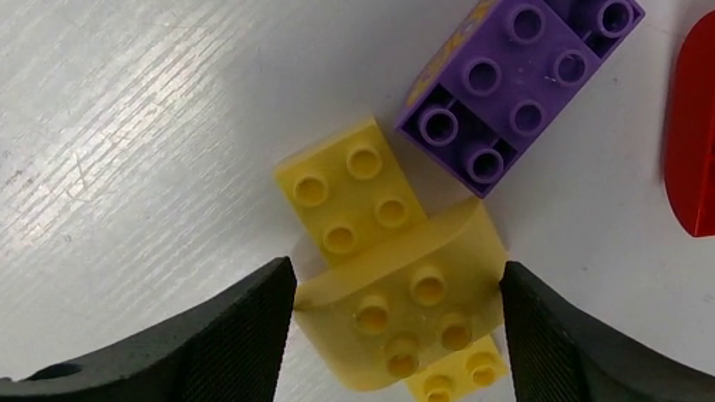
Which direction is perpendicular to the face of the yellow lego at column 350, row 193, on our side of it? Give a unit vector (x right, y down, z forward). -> (0.07, 0.26, -0.96)
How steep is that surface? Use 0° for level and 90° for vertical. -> 5 deg
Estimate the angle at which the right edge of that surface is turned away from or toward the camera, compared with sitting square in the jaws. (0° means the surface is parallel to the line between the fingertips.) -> 10 deg away from the camera
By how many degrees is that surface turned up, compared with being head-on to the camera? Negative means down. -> -15
